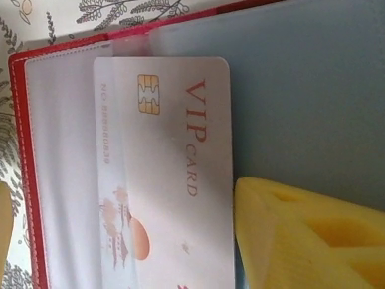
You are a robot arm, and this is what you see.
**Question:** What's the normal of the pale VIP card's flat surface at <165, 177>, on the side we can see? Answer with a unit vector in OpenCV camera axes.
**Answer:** x=-0.62, y=0.20, z=-0.76

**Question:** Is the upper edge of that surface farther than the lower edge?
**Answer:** no

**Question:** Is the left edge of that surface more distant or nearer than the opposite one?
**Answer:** more distant

